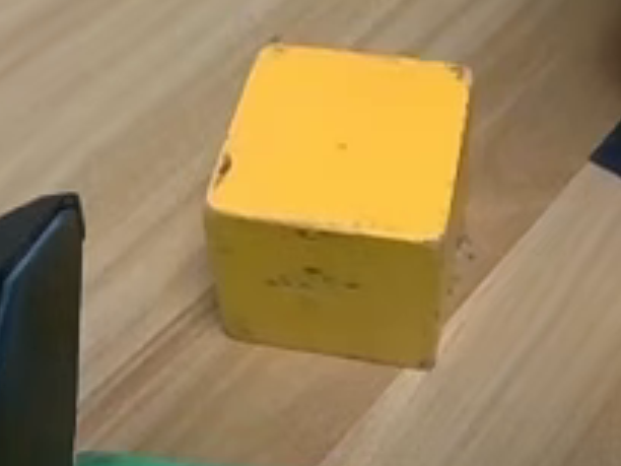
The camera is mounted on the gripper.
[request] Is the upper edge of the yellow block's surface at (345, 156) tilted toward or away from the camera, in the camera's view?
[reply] away
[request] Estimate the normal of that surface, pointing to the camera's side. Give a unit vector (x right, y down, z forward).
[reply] (-0.04, -0.57, -0.82)
